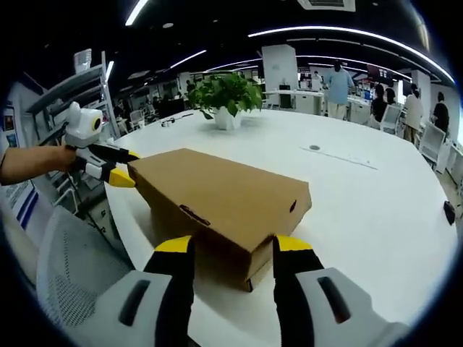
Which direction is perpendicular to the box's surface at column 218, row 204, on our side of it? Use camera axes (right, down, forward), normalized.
[0.02, -0.91, -0.41]
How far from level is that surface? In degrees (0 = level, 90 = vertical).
12°
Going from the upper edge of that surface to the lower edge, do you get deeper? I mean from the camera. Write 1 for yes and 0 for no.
0
